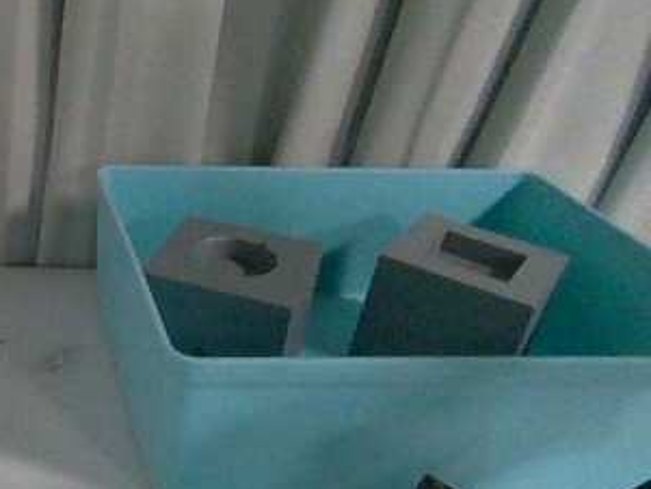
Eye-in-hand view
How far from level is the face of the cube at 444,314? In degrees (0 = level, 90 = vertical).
89°
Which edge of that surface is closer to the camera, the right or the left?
right
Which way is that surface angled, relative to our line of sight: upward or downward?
down
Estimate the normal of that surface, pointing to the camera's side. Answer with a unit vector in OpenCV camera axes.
(-0.39, 0.31, -0.87)
